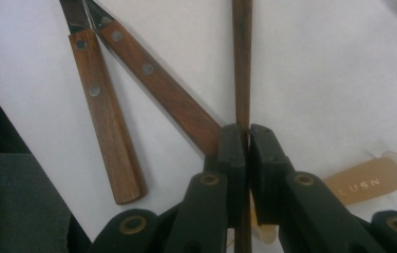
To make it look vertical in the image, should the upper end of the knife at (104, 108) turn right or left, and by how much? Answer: turn it 17 deg right
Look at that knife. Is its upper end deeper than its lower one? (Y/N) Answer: Y
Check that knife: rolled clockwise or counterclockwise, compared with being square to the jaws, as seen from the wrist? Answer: counterclockwise
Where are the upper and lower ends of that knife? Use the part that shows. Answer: (70, 0) and (133, 201)
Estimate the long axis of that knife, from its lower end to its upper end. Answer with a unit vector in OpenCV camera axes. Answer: (-0.33, -0.93, 0.15)
